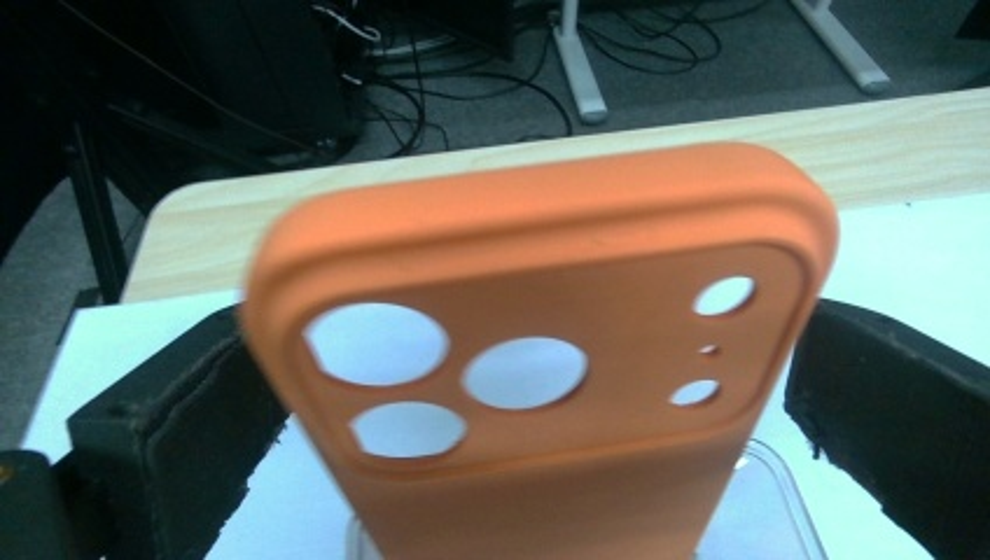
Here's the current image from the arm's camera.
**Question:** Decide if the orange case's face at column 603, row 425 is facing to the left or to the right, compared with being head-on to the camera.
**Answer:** To the right.

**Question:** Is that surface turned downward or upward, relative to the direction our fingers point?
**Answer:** Downward.

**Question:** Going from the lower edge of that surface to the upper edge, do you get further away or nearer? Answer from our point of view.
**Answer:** Nearer.

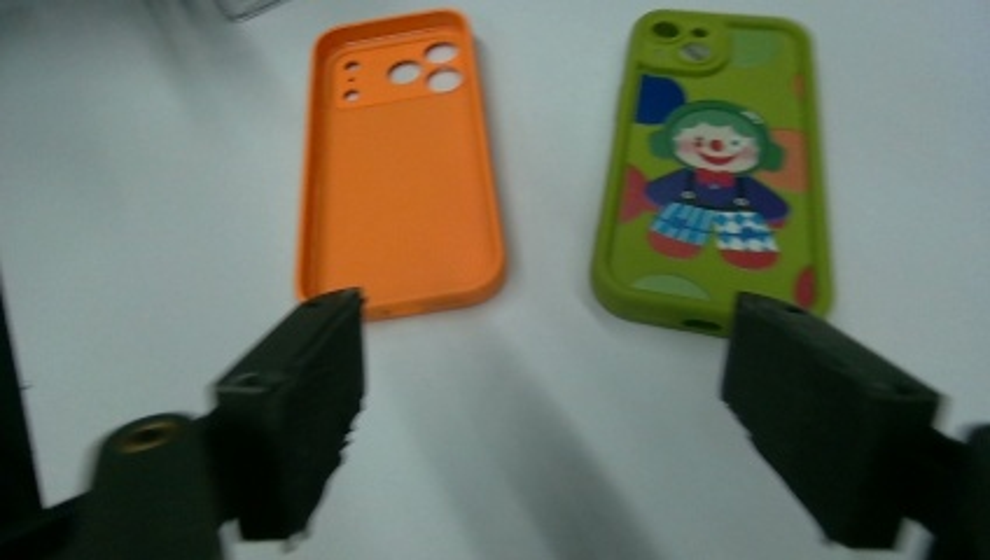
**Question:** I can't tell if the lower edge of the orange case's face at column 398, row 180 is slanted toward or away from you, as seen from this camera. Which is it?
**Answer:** Toward me.

